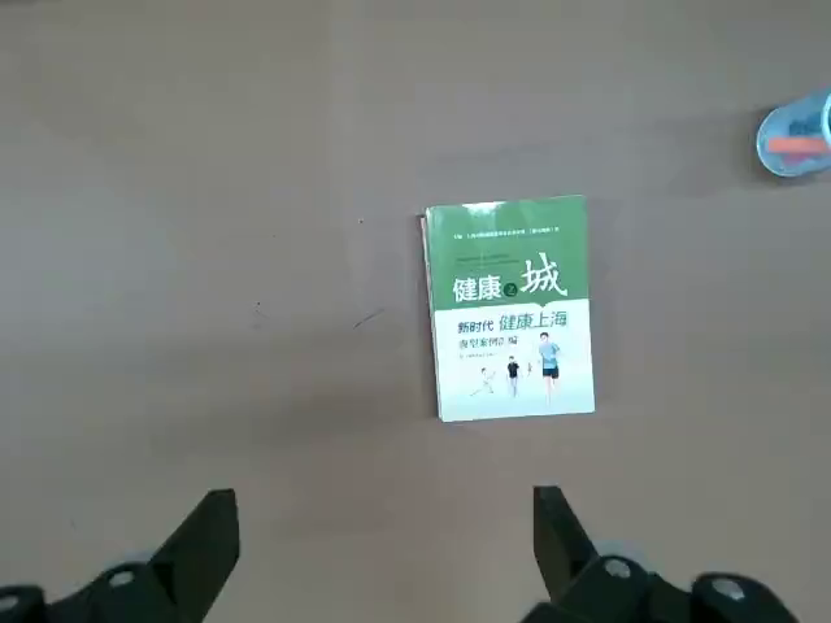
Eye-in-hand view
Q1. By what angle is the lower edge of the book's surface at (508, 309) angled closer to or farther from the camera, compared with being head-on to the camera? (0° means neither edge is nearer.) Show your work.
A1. Normal (right, down, forward): (-0.01, 0.10, -0.99)
Result: Farther from the camera by 6°

